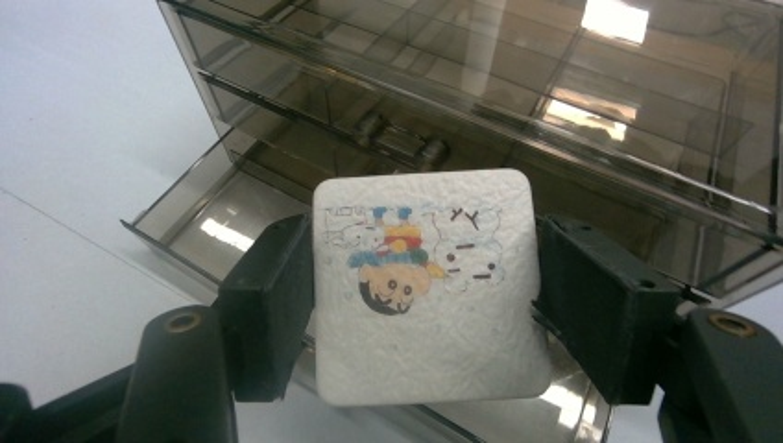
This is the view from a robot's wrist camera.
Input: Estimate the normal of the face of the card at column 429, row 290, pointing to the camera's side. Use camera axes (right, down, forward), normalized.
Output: (-0.02, -0.16, -0.99)
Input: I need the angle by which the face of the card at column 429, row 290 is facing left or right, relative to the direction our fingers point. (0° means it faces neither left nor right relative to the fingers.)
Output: 2 deg left
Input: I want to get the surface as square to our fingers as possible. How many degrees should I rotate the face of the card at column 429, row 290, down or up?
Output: turn it 26 deg down
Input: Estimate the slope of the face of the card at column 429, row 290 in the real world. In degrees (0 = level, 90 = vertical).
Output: 24 deg
